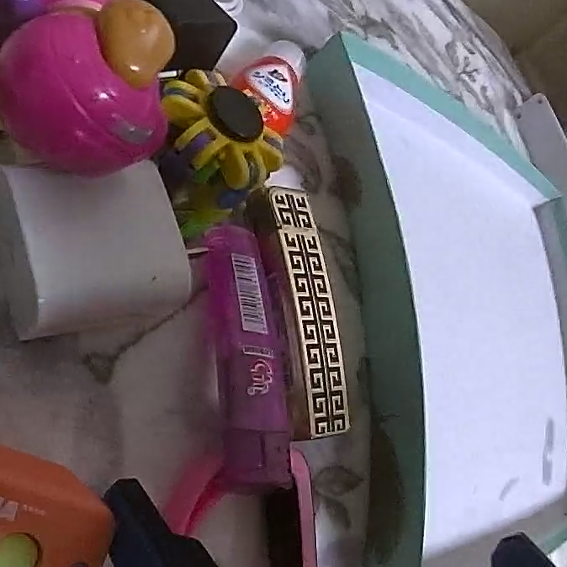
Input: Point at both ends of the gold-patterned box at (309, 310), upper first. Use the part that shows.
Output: (278, 185) and (326, 438)
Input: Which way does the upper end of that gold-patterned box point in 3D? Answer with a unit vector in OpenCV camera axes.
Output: (-0.20, -0.95, 0.23)
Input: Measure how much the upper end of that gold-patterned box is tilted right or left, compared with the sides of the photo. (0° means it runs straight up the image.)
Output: 11° left
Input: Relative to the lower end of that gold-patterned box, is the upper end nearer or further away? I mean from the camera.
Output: further away
